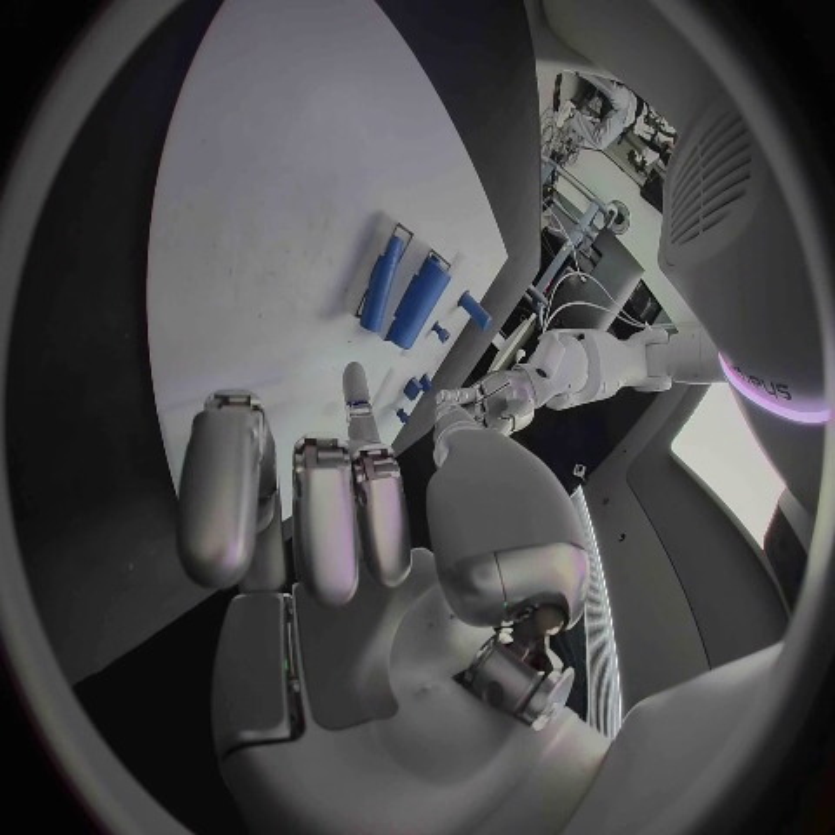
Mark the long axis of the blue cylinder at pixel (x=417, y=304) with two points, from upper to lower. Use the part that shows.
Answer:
(x=441, y=262) and (x=395, y=346)
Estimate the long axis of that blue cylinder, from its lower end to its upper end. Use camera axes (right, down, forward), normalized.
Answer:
(0.54, -0.68, -0.49)
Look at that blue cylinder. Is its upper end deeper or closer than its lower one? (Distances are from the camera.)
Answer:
Closer
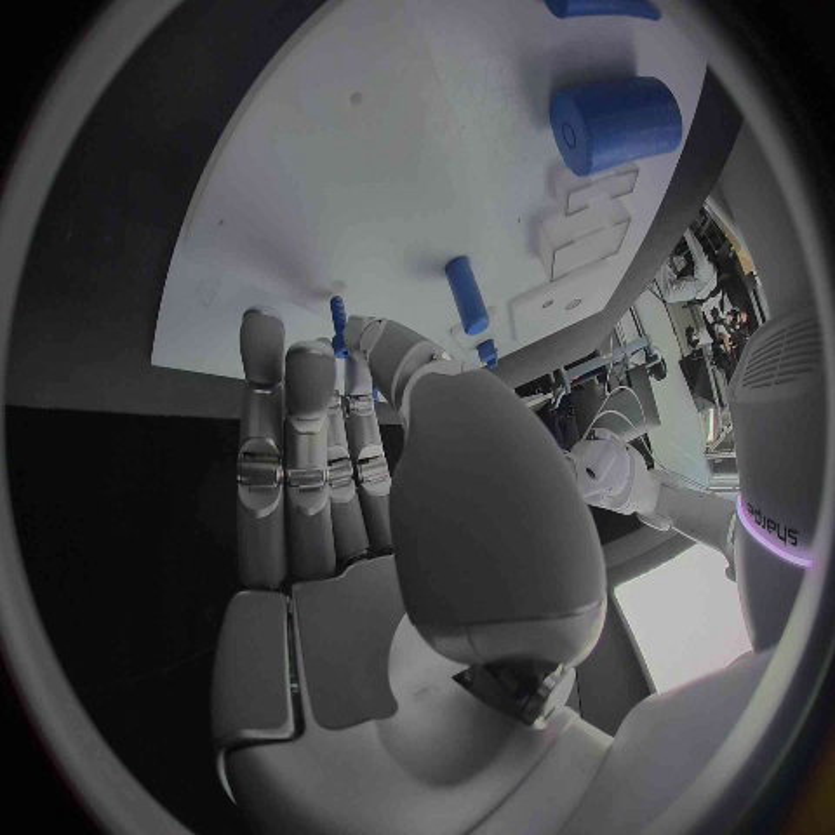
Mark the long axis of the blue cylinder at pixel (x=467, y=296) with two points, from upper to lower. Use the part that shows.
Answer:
(x=454, y=259) and (x=479, y=333)
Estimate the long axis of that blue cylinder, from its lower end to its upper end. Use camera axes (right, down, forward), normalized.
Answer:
(-0.25, -0.95, 0.20)
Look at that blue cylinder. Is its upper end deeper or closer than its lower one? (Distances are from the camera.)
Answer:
Deeper
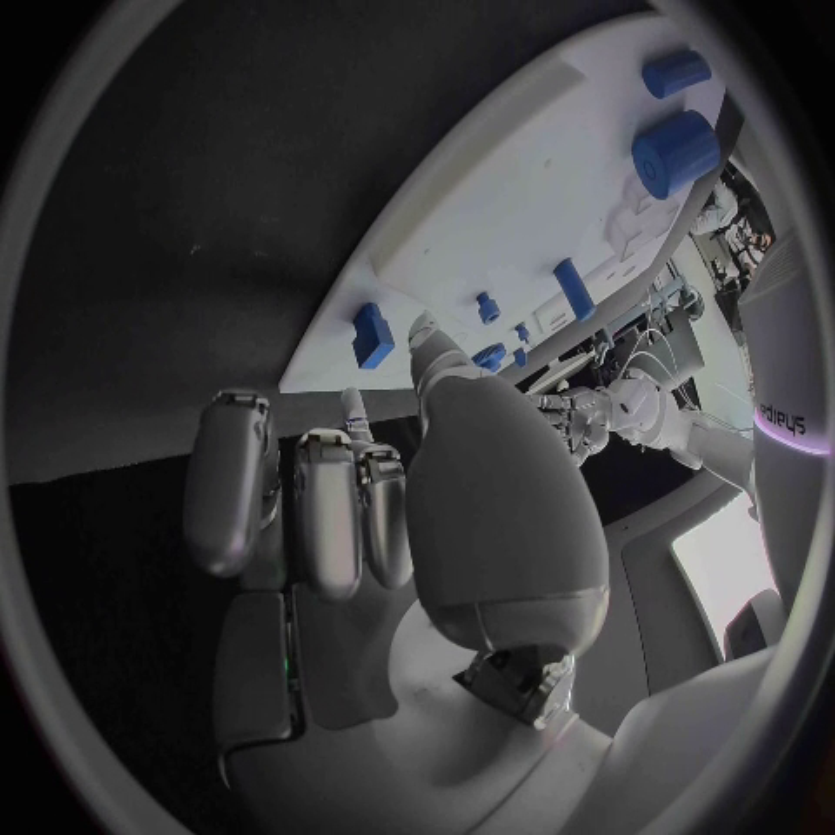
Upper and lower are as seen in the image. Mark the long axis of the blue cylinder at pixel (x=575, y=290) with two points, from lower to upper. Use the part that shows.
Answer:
(x=588, y=318) and (x=560, y=263)
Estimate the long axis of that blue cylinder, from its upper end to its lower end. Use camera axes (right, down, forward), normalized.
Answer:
(0.37, 0.91, -0.17)
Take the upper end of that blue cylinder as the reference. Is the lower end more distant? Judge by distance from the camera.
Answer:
No
